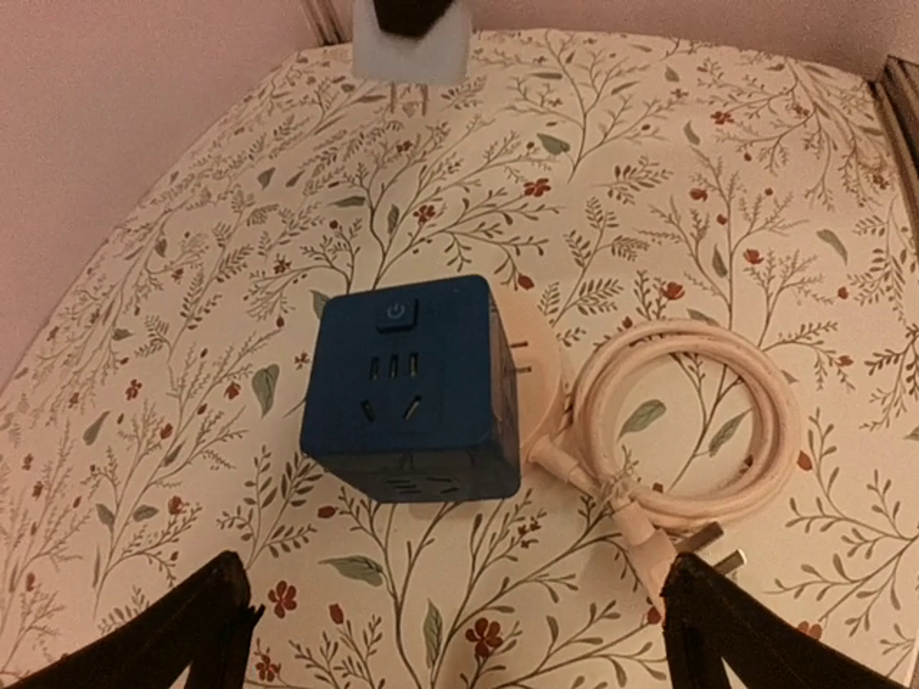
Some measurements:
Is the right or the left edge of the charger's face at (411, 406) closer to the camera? The right edge.
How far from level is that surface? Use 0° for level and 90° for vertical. 1 degree.
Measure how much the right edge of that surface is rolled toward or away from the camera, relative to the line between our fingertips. Toward the camera by 13 degrees.
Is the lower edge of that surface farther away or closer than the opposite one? Closer.
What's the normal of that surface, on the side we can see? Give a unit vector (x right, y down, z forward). [-0.23, -0.51, -0.83]
